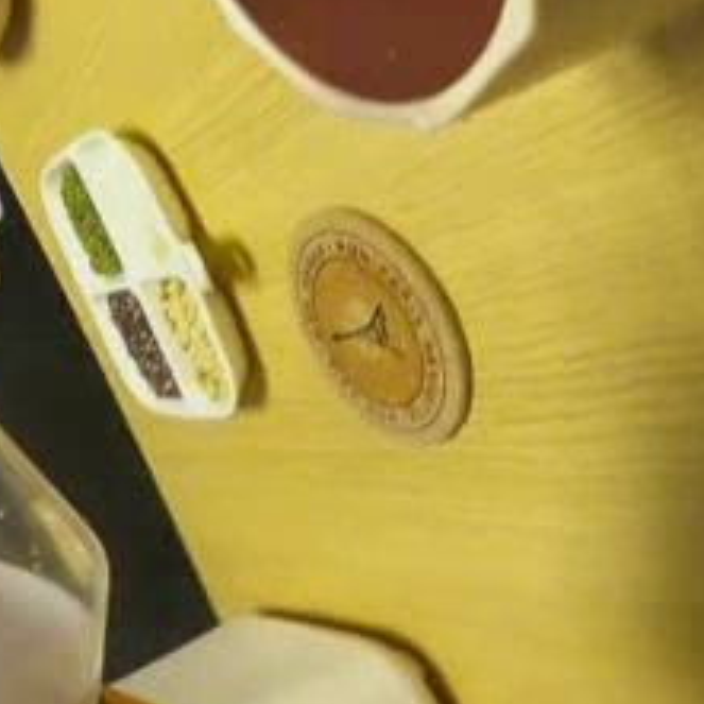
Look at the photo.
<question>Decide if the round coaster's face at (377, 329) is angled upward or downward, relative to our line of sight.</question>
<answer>downward</answer>
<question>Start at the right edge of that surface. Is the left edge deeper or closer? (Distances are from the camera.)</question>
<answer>deeper</answer>
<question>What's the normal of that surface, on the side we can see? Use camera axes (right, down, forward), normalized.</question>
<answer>x=-0.80, y=0.37, z=-0.47</answer>
